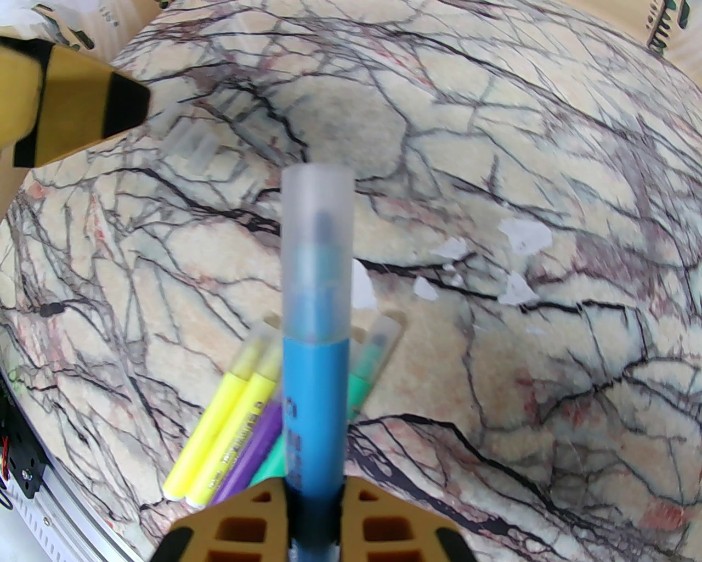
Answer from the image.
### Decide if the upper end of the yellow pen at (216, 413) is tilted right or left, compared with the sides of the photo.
right

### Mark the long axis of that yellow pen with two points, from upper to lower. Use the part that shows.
(267, 324) and (168, 499)

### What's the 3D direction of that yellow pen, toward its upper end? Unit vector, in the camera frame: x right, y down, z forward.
(0.47, -0.85, 0.23)

